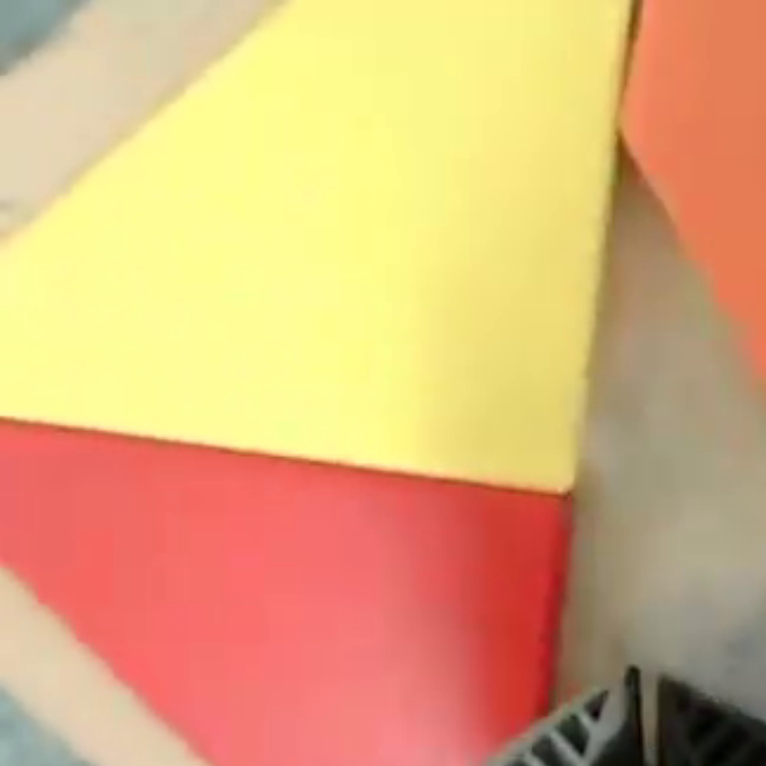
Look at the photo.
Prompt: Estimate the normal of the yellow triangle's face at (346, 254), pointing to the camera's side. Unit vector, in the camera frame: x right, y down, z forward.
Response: (-0.26, 0.09, -0.96)

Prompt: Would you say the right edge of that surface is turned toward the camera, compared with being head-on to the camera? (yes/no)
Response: yes

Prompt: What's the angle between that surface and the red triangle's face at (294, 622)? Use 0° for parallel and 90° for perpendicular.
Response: 1 degree

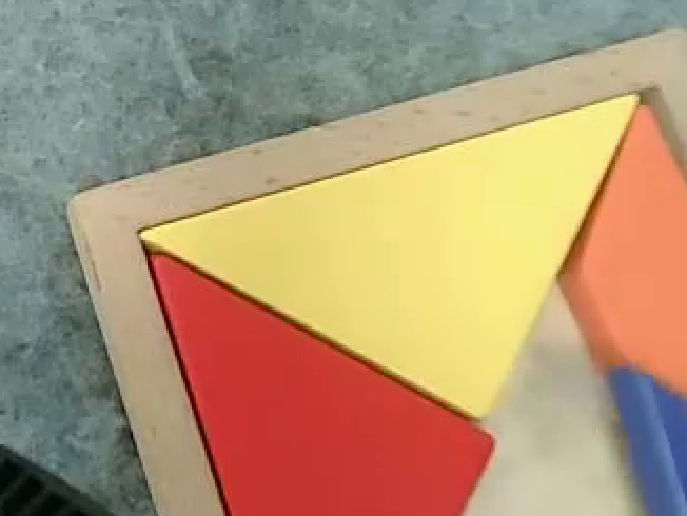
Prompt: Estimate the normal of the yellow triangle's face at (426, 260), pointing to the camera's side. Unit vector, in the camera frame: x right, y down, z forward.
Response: (0.33, -0.24, -0.91)

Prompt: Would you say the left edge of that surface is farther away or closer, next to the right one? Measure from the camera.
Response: closer

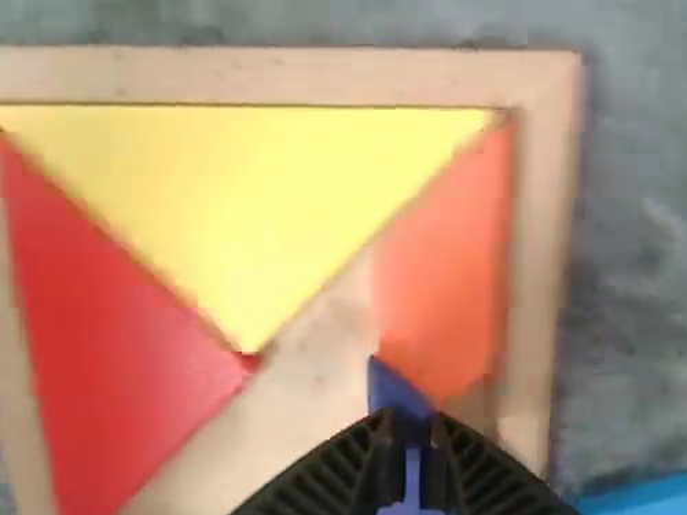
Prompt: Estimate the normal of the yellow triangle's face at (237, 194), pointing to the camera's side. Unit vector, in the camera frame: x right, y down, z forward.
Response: (-0.23, 0.17, -0.96)

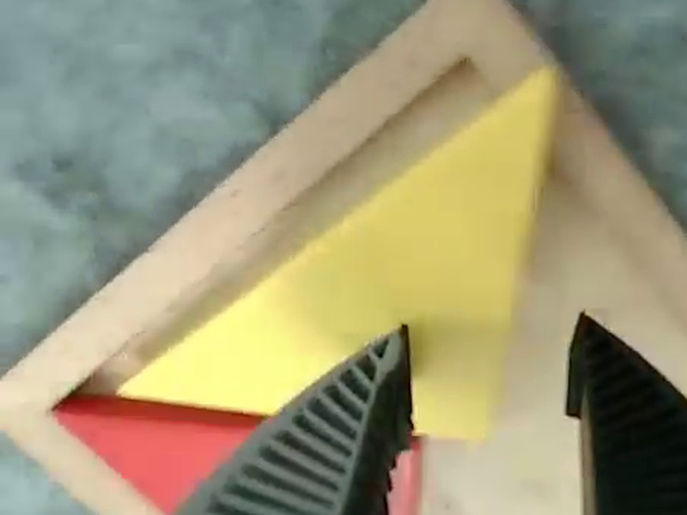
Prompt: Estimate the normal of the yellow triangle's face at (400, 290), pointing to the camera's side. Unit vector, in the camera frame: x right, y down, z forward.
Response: (-0.20, 0.36, -0.91)

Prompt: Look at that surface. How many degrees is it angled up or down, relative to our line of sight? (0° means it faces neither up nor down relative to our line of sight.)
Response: down by 24 degrees

